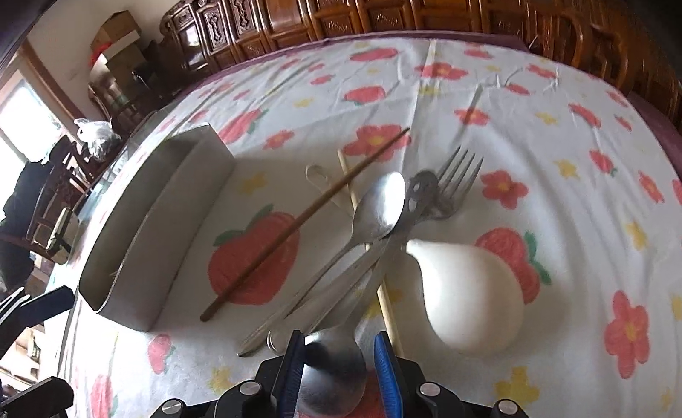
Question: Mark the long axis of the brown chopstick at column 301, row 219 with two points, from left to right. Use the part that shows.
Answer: column 201, row 321 and column 409, row 128

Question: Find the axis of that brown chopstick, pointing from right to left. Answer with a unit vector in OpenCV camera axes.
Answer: [-0.70, 0.65, -0.29]

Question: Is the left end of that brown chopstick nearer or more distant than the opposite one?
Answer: nearer

